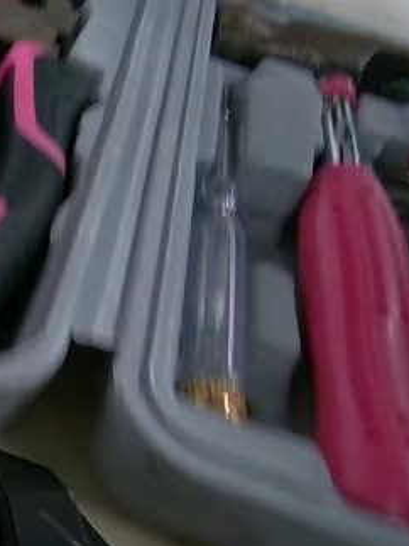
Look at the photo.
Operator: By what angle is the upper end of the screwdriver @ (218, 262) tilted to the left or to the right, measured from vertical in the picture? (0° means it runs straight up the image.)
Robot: 3 degrees right.
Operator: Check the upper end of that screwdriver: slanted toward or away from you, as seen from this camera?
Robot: Away.
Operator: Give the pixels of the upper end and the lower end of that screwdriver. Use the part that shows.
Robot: (226, 90) and (209, 420)
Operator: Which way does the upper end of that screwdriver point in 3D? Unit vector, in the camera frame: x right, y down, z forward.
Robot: [0.02, -0.55, 0.84]
